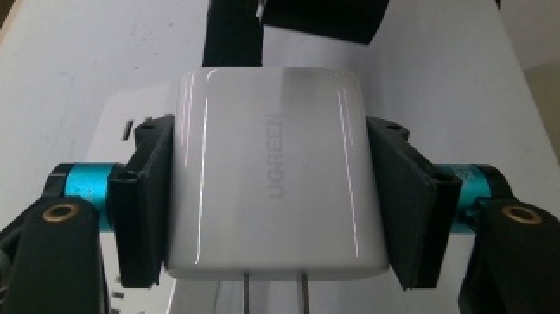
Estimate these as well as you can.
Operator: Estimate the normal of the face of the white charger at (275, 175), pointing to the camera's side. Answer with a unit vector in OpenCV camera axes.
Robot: (0.08, -0.37, -0.92)
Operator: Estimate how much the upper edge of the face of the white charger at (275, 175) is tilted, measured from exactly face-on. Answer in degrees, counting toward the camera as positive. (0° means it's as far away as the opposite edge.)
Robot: -19
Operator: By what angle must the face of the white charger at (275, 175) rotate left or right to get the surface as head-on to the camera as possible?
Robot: turn it 5° left
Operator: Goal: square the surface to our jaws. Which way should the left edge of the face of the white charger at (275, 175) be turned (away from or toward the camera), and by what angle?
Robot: turn it 2° toward the camera
